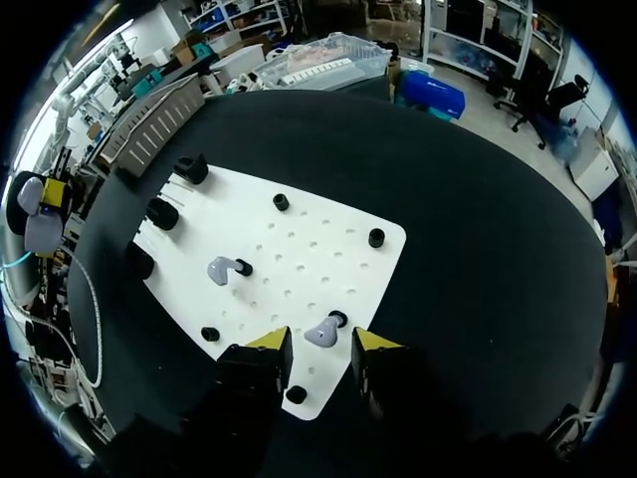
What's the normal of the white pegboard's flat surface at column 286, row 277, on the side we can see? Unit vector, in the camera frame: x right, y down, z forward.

(-0.18, -0.38, -0.91)

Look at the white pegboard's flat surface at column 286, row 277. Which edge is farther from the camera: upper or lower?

upper

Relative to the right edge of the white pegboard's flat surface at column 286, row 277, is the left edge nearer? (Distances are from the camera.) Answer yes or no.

no

